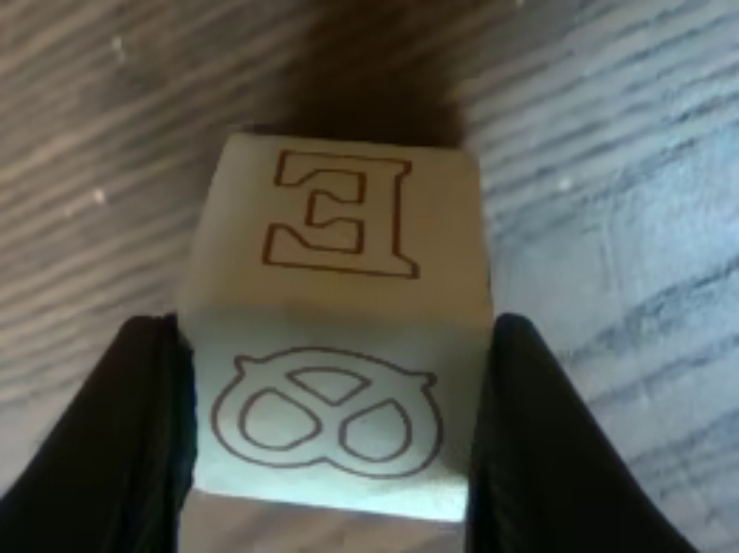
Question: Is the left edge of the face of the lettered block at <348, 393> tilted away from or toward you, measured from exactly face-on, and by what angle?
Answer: 6° away

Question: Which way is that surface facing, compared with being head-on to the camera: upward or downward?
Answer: Down

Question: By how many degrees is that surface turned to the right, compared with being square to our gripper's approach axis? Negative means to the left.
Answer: -7

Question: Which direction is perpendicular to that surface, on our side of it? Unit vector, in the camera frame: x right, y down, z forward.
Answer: [-0.06, 0.58, -0.81]

